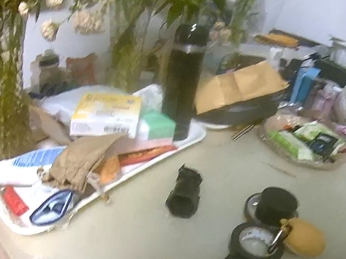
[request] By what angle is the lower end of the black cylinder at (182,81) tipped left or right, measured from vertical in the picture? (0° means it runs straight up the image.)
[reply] 6 deg left.
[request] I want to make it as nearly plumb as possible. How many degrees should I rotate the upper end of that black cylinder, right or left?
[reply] Turn it 3 deg right.
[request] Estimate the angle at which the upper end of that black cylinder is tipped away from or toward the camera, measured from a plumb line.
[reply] 1 deg away from the camera.
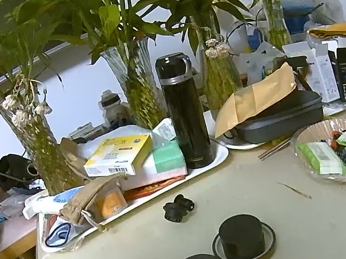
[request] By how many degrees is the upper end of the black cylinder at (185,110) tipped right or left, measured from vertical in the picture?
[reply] 16 deg left.
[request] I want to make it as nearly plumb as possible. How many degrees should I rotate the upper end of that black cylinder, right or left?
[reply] Turn it 2 deg left.
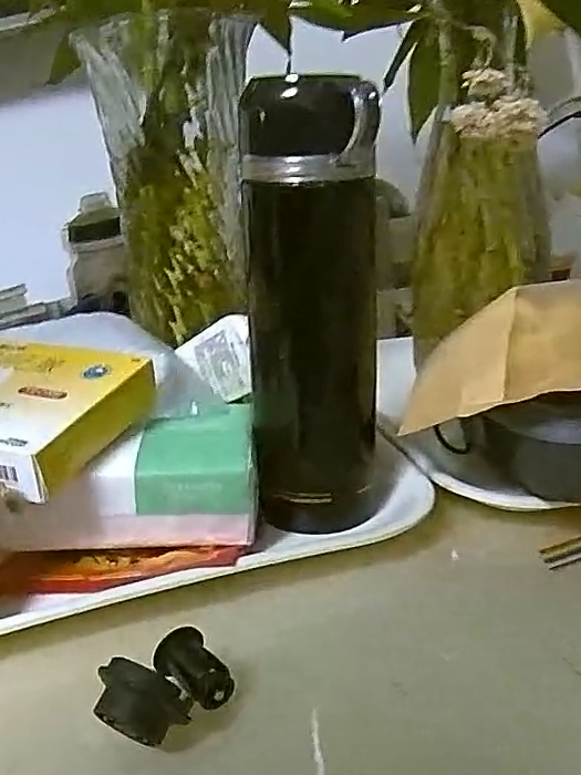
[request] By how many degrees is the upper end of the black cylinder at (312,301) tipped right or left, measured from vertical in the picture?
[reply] 1 deg left.
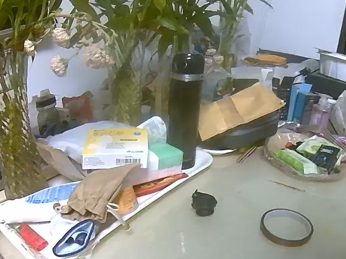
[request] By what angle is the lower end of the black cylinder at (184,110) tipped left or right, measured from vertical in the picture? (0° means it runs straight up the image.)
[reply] 1 deg left.
